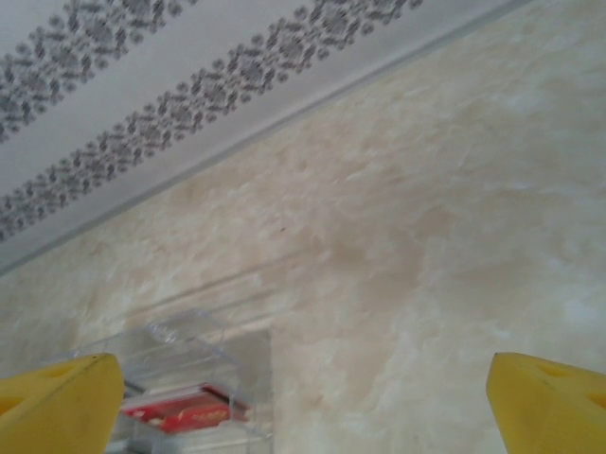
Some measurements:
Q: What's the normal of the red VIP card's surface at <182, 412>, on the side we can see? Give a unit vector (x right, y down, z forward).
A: [-0.06, 0.63, -0.77]
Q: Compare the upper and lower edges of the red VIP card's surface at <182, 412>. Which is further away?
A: Lower
